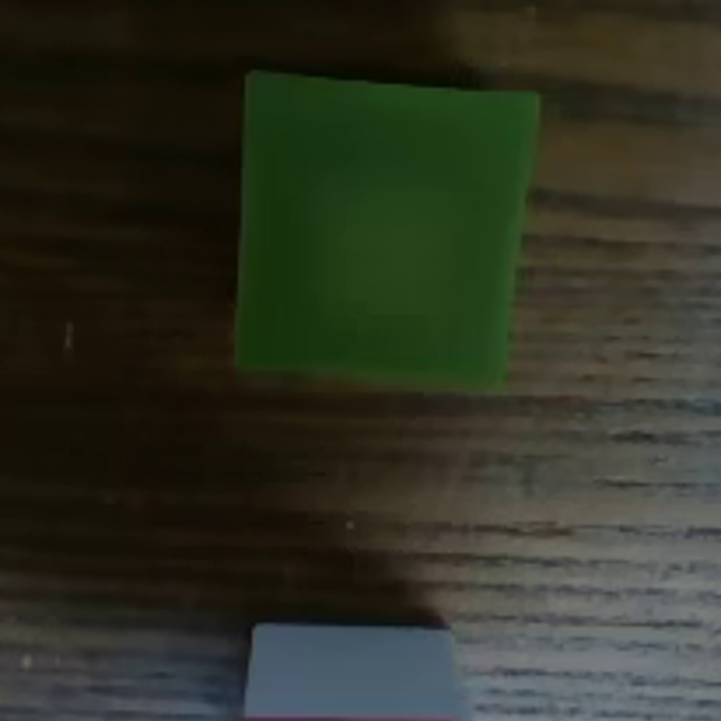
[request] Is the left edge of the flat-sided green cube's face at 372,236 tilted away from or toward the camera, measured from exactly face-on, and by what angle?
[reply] Toward the camera by 2 degrees.
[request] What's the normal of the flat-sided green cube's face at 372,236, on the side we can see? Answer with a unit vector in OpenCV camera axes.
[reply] [0.02, 0.15, -0.99]
